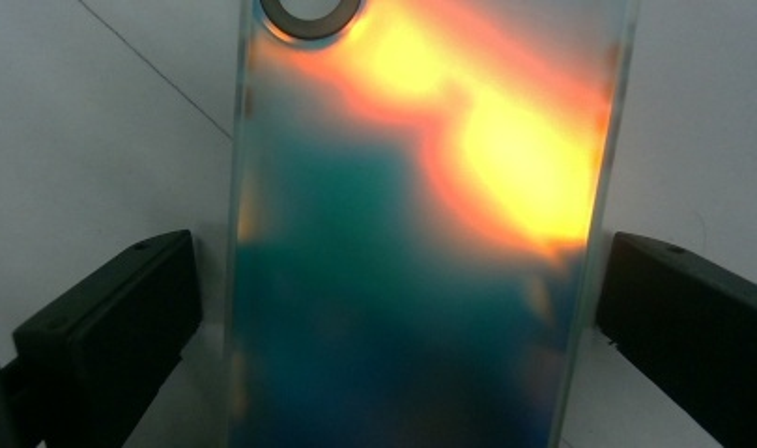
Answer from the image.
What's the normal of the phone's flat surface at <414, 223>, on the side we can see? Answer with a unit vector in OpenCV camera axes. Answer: (0.02, 0.15, -0.99)
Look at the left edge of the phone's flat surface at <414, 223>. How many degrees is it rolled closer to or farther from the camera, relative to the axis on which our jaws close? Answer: 2 degrees farther
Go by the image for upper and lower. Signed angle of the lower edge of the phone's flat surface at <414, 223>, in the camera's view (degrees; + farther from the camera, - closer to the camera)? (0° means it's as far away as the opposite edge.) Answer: 9
